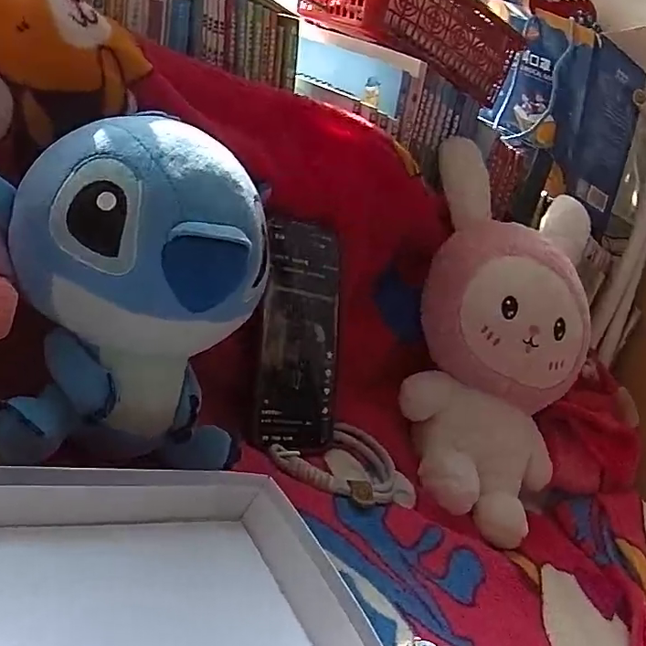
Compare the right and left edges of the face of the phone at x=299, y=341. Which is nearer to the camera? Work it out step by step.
Normal (right, down, forward): (0.66, 0.01, -0.75)
Result: Left.
